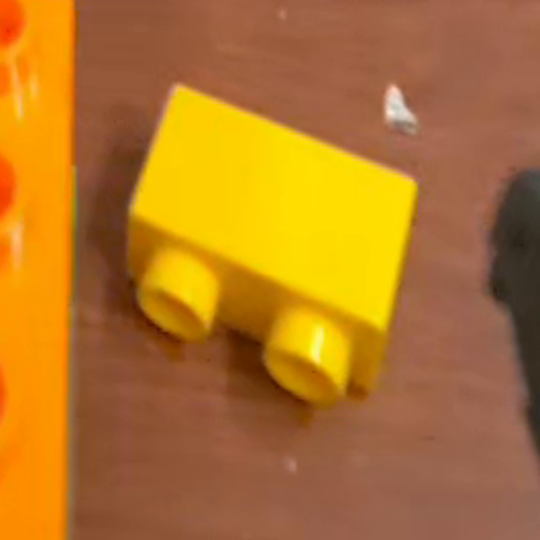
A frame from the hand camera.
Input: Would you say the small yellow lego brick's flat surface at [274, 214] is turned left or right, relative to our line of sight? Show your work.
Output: Normal (right, down, forward): (0.14, -0.50, -0.86)
Result: Right.
